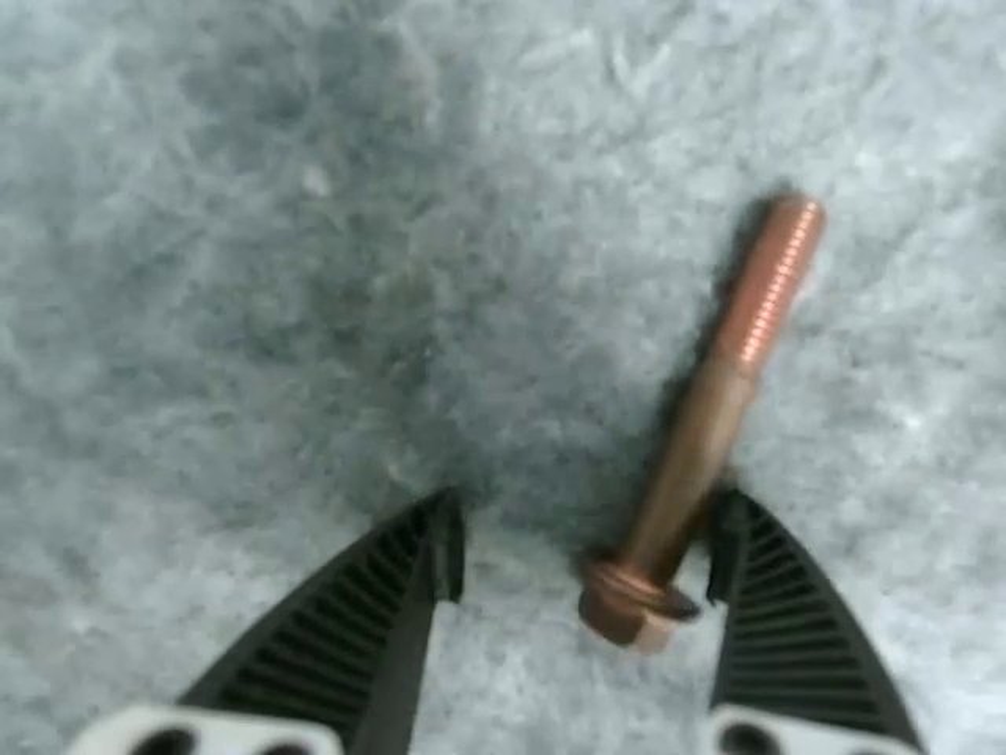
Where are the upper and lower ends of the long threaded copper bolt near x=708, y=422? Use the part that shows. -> x=807, y=197 and x=613, y=641
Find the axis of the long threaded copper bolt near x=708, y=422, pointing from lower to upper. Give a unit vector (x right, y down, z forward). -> [0.39, -0.92, -0.05]
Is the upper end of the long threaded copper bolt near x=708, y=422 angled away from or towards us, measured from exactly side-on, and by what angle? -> 0°.
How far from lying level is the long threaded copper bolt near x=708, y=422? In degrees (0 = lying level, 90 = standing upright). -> 1°.
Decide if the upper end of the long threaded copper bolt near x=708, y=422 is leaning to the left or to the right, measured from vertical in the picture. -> Right.
